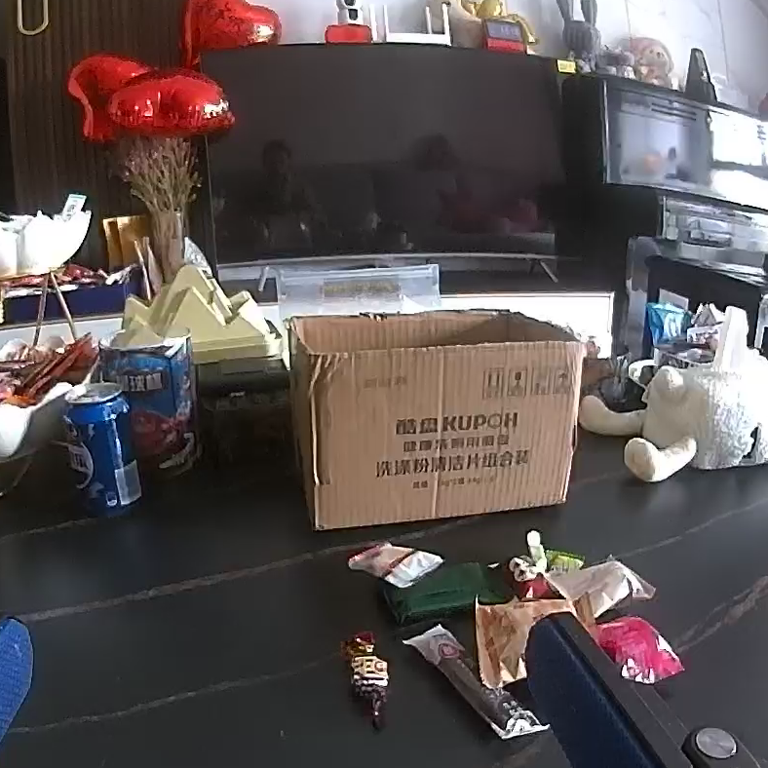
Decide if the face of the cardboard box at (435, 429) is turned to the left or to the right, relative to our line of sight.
Right.
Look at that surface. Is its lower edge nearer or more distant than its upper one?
More distant.
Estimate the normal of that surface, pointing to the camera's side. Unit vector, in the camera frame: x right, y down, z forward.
(0.23, 0.31, -0.92)
